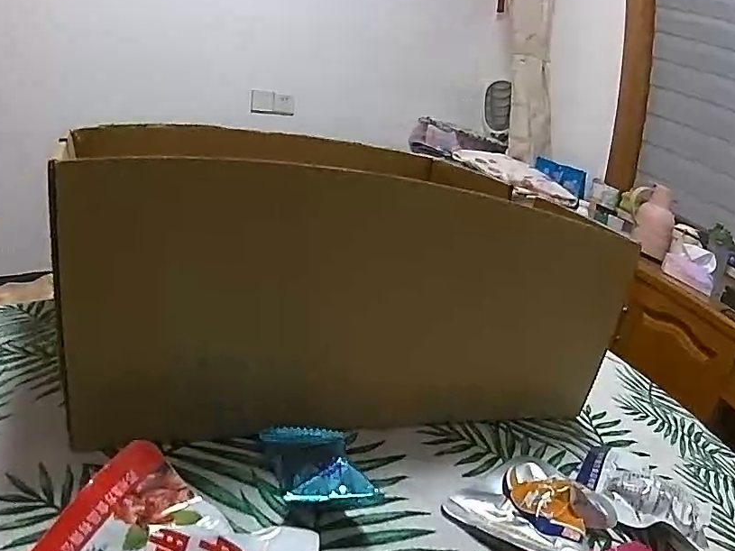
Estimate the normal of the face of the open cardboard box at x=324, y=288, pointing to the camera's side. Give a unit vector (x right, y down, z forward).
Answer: x=0.44, y=0.37, z=-0.82
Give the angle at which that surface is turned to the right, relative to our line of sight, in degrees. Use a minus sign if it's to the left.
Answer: 25
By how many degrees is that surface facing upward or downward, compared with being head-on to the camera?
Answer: 25 degrees down
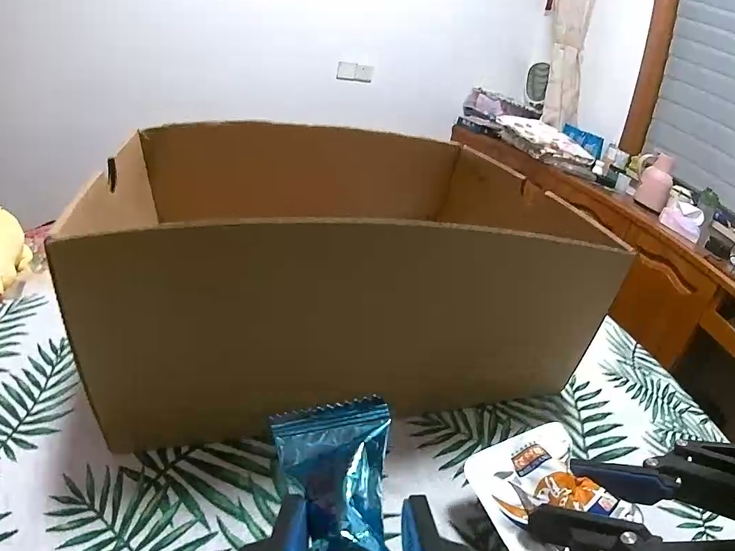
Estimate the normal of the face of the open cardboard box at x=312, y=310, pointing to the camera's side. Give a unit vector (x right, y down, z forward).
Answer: x=0.32, y=0.53, z=-0.79
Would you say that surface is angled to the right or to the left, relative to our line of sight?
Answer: right
